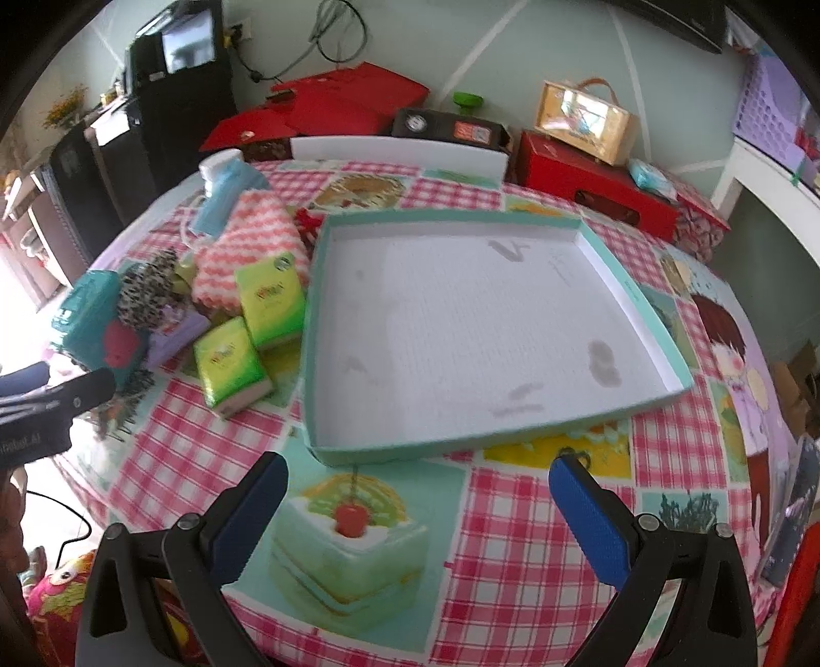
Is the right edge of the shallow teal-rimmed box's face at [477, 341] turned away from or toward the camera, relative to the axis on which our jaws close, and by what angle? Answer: away from the camera by 2°
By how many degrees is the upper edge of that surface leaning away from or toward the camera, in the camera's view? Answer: away from the camera by 39°
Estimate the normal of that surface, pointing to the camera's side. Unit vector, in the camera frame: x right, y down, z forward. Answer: x=0.03, y=-0.64, z=-0.77
